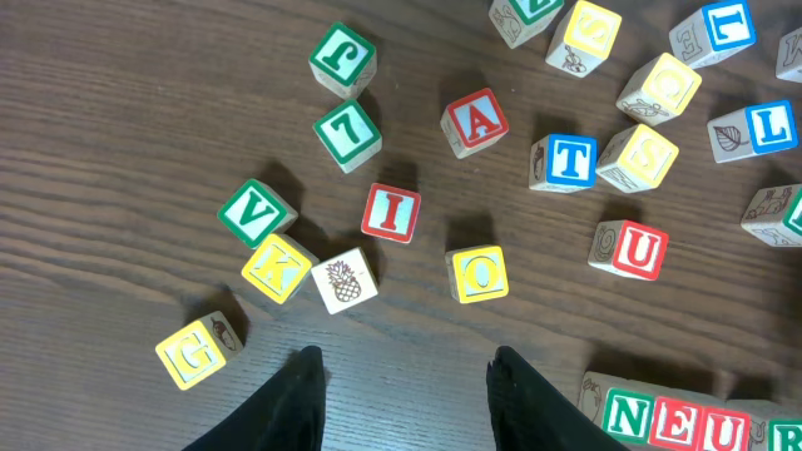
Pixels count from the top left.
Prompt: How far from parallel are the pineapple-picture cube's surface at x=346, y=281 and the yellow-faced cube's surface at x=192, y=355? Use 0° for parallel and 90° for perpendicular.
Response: 1°

